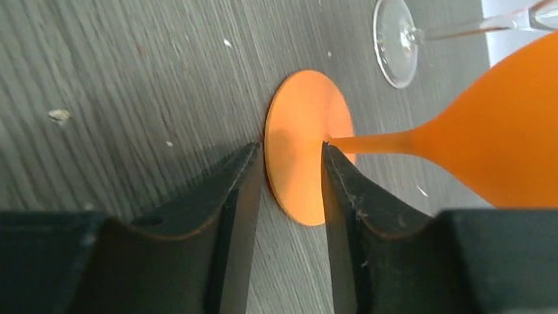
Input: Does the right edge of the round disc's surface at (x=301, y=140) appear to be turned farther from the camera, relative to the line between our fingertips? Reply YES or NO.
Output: YES
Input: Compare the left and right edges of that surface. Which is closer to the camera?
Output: left
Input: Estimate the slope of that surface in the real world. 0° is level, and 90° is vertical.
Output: 3°
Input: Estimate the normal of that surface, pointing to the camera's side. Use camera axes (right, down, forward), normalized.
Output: [0.73, 0.02, -0.68]
